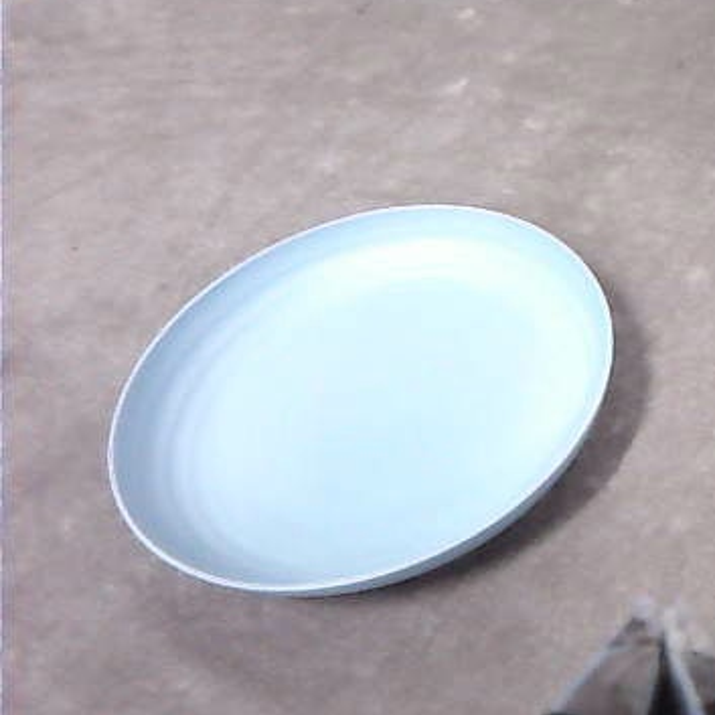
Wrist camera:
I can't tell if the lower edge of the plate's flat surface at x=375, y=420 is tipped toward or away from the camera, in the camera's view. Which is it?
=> toward
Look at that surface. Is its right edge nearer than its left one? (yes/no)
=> yes
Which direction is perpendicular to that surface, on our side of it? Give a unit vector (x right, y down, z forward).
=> [-0.36, -0.66, -0.66]
